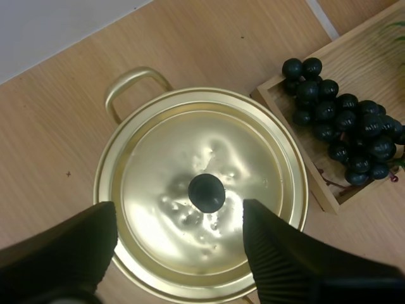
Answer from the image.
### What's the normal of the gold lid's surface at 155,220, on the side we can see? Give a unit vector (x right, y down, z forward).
(0.07, -0.06, -1.00)

